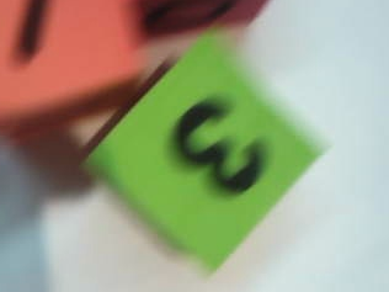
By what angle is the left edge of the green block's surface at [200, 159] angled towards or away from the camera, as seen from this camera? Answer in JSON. {"direction": "towards", "degrees": 7}
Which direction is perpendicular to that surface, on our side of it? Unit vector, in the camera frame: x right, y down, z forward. (0.12, -0.07, -0.99)
